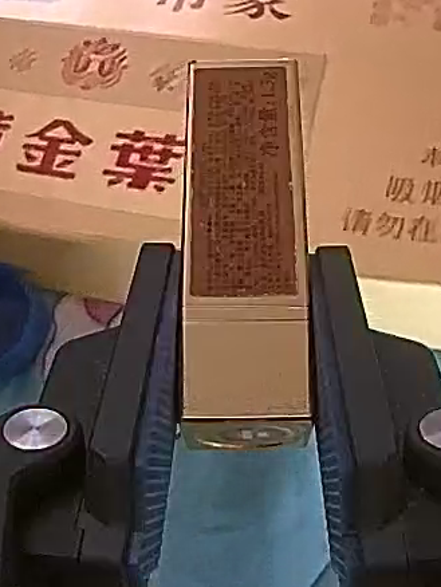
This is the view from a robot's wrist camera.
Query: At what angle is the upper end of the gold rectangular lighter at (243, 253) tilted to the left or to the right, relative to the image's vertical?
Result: Right by 1°.
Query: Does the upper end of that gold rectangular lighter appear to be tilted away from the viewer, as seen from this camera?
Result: Yes.
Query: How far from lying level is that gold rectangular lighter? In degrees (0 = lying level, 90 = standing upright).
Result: 5°.
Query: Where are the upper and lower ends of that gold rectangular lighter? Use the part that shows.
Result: (245, 59) and (241, 447)
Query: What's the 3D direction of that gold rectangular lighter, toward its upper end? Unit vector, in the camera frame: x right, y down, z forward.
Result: x=0.02, y=-0.92, z=0.40
